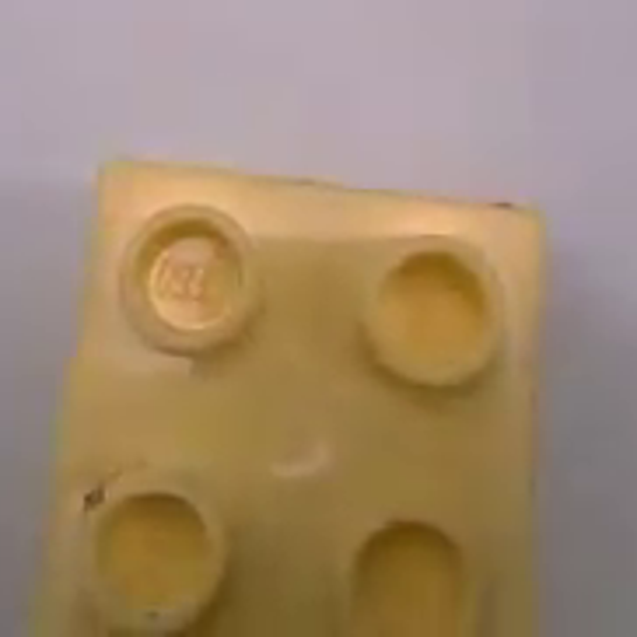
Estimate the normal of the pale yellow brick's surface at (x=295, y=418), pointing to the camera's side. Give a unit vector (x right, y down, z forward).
x=0.00, y=-0.06, z=-1.00

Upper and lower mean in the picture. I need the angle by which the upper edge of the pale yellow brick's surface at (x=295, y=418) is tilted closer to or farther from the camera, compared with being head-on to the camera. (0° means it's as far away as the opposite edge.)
0 degrees

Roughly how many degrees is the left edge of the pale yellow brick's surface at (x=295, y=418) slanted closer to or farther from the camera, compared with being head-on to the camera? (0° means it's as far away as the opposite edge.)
Farther from the camera by 1 degree

